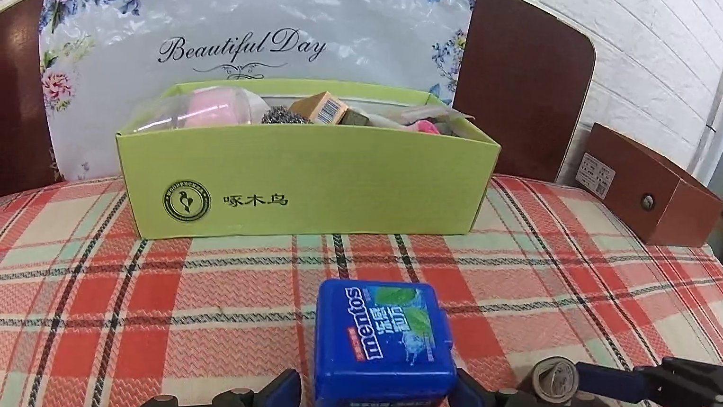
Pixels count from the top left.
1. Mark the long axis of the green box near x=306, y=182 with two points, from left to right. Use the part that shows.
x=116, y=198 and x=497, y=189
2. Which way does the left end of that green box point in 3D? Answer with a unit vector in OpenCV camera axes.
[-0.98, 0.00, -0.22]
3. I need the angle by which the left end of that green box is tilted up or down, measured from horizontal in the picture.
Down by 1°
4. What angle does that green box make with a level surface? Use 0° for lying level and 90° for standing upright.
2°
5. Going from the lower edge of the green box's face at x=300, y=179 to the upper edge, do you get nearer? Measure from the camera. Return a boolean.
True
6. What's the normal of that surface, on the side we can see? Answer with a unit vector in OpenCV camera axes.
[0.18, 0.54, -0.82]
